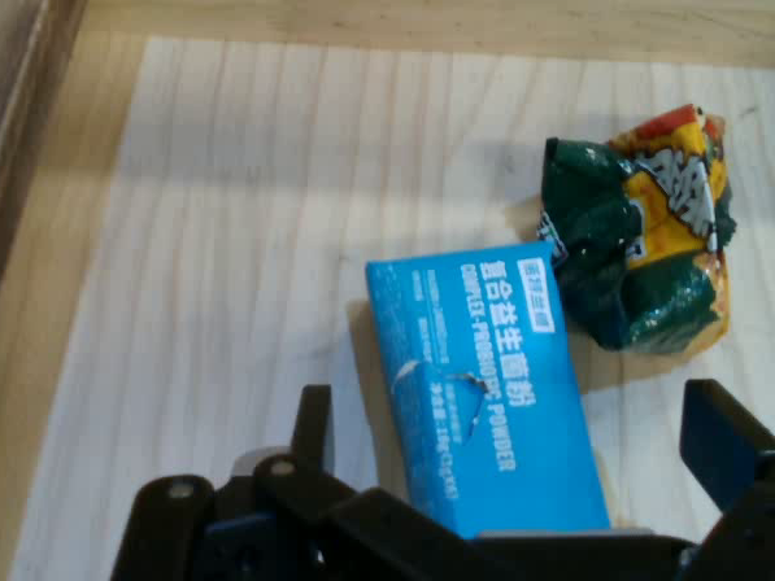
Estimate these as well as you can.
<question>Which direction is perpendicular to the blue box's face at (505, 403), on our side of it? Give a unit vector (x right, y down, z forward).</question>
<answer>(0.00, -0.37, -0.93)</answer>
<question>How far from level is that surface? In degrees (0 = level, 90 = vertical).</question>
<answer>3°</answer>
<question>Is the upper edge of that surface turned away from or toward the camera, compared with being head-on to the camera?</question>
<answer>Away</answer>
